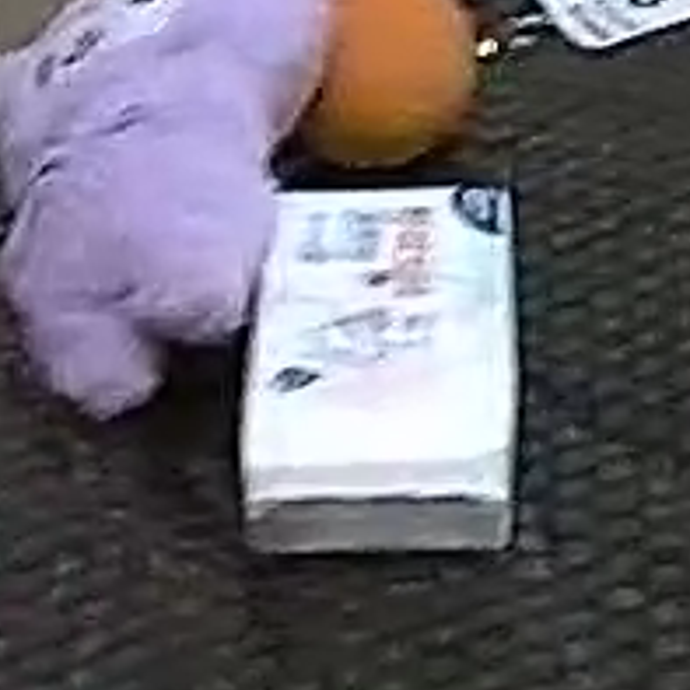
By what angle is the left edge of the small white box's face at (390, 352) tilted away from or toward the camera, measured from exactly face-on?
Away by 5 degrees
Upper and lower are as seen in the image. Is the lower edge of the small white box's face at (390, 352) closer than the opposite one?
Yes
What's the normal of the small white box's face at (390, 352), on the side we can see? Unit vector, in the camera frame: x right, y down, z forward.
(-0.06, -0.80, -0.59)
